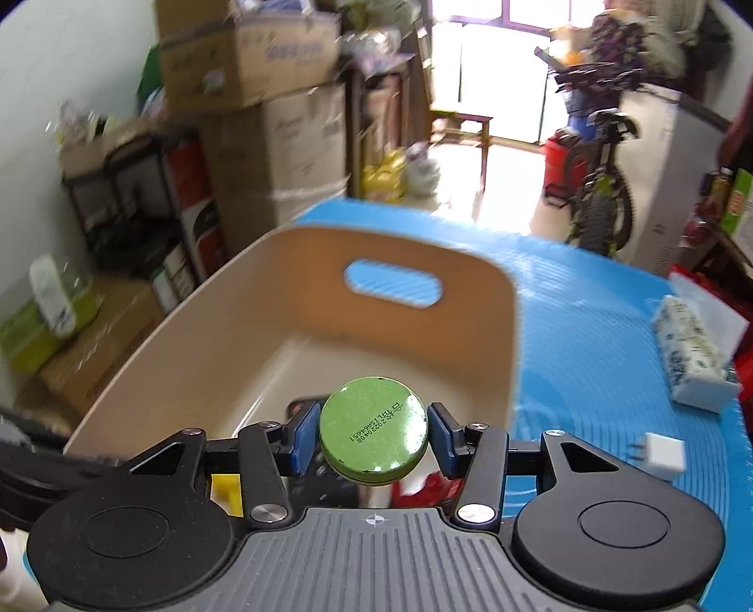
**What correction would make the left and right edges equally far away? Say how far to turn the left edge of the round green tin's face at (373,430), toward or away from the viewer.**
Turn it 2 degrees toward the viewer.

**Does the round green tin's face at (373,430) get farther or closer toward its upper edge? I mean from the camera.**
Farther.

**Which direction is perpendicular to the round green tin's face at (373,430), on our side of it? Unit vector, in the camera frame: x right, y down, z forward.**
x=-0.02, y=-0.73, z=-0.68

